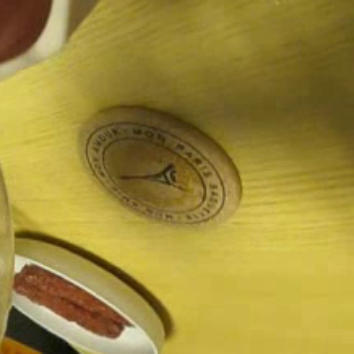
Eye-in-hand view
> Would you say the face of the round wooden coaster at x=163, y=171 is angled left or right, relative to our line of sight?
left
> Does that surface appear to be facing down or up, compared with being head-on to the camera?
down
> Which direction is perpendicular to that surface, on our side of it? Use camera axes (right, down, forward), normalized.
[-0.39, 0.71, -0.59]
